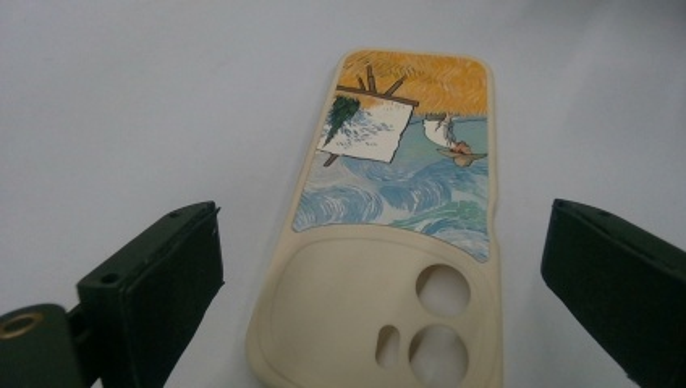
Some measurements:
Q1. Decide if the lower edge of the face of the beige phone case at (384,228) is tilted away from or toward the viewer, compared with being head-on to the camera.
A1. Toward.

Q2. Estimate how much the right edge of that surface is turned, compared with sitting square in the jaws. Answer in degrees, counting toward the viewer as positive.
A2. 4

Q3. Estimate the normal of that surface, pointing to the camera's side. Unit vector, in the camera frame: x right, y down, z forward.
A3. (-0.07, -0.53, -0.85)

